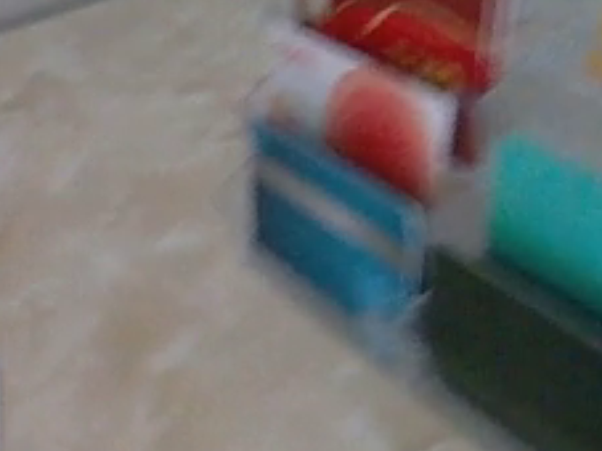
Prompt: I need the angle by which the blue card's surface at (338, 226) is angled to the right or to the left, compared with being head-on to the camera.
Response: left by 57°

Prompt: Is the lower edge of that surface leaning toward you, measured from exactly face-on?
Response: no

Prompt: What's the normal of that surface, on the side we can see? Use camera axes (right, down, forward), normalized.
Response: x=-0.82, y=0.30, z=-0.49

